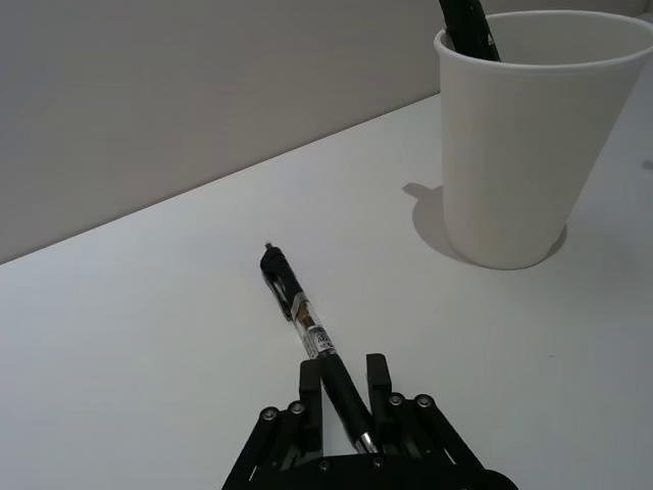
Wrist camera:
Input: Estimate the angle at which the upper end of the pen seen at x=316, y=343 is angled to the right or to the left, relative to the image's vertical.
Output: 28° left
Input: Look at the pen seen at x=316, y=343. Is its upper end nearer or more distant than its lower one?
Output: more distant
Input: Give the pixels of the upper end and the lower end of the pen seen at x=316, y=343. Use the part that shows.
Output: x=264, y=245 and x=375, y=453
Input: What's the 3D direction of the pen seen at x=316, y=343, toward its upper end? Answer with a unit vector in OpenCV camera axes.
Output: [-0.40, -0.52, 0.76]
